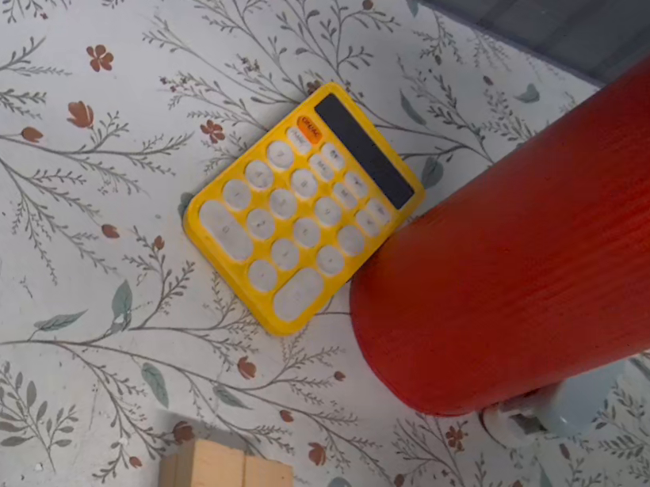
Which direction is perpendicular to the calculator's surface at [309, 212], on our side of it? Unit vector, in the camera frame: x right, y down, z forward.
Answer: (0.61, -0.47, -0.64)
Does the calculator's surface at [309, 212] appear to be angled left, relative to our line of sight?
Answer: no
